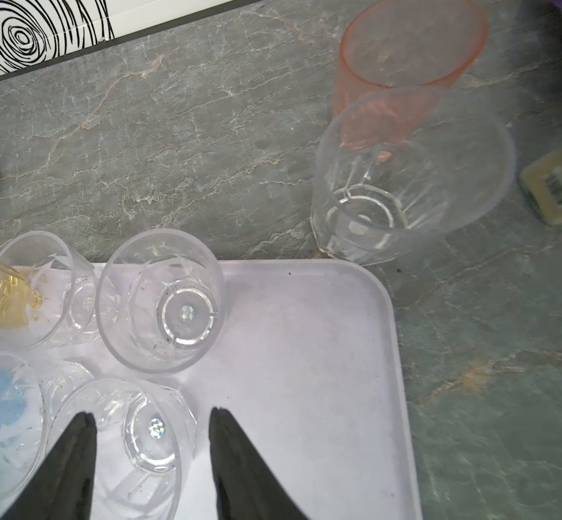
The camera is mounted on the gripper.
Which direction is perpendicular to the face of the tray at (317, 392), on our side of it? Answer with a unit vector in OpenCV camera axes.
[0.04, -0.29, -0.96]
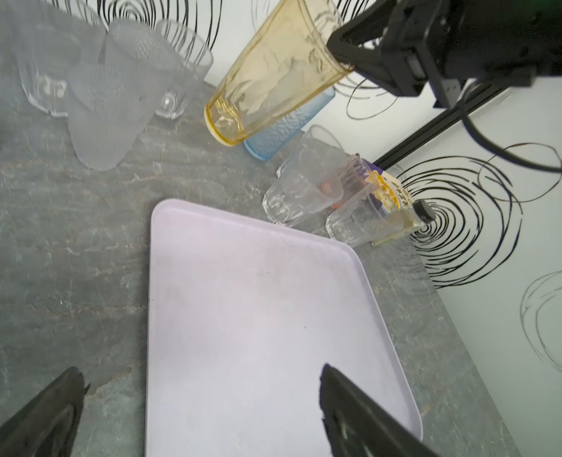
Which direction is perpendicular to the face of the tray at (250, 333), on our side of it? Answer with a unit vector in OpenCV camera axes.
[0.67, -0.47, -0.57]
